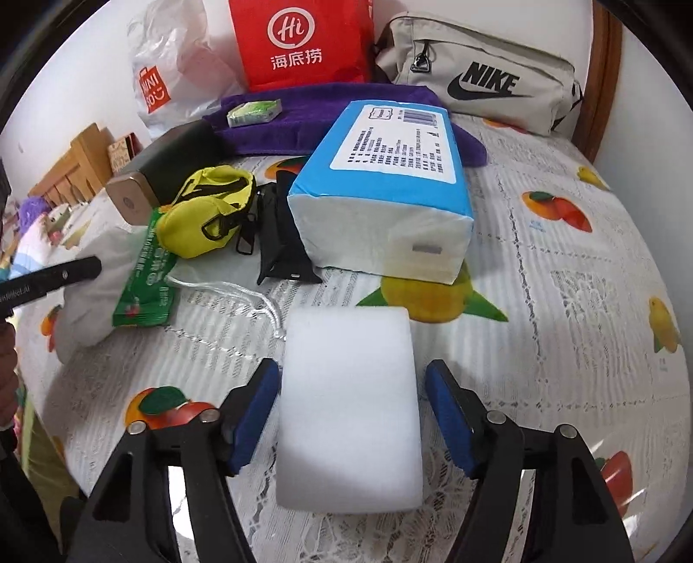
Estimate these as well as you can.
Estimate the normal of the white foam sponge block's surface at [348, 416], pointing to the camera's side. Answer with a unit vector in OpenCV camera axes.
[-0.03, -0.59, -0.81]

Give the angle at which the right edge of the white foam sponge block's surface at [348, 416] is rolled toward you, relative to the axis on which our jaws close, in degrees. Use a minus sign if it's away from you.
1

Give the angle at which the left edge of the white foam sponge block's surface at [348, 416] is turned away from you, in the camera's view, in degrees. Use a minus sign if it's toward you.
2

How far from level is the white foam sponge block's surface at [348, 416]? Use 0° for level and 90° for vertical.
3 deg

